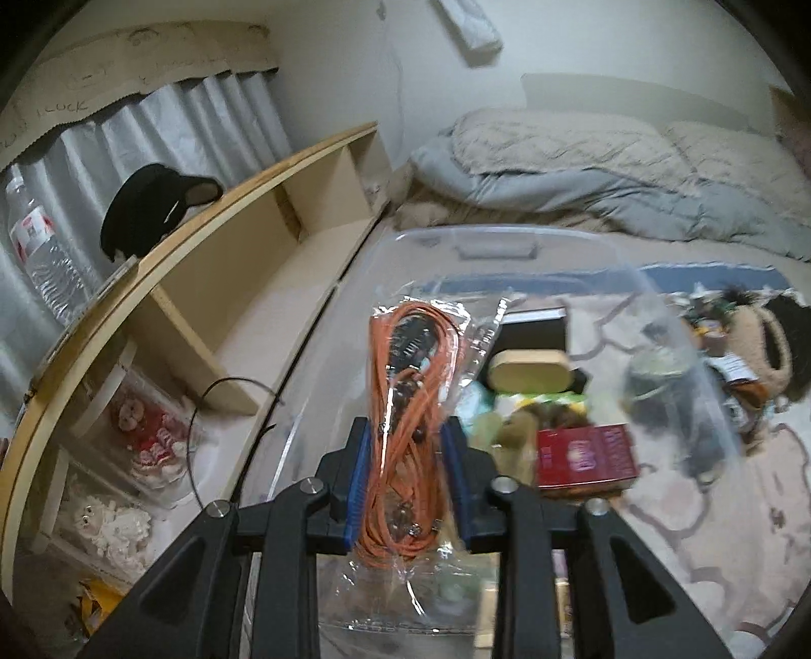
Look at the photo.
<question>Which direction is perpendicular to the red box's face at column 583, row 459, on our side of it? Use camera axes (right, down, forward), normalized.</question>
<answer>[-0.22, -0.78, -0.58]</answer>
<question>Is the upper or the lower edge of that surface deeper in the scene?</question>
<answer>Upper.</answer>
